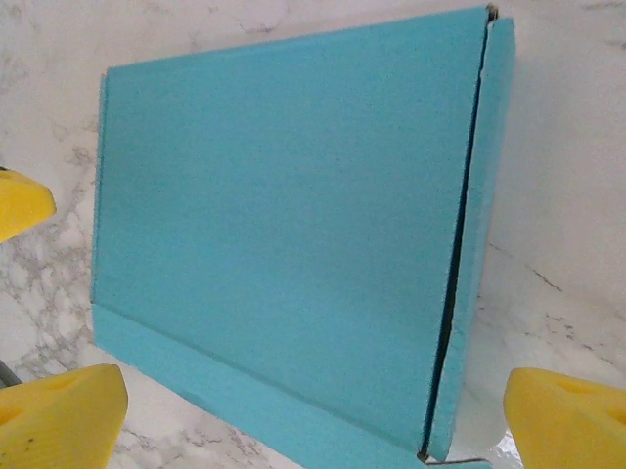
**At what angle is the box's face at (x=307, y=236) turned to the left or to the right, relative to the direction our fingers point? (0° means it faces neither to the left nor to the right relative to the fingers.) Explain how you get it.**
Normal (right, down, forward): x=-0.55, y=0.03, z=-0.83
Fingers: x=0.01, y=-0.41, z=0.91
Result: left by 35 degrees

